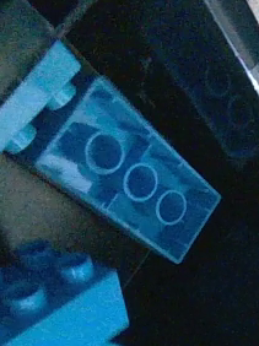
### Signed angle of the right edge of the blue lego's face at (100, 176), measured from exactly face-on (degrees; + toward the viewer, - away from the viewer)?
-25

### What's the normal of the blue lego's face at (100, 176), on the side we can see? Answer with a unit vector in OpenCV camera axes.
x=0.47, y=0.17, z=-0.87

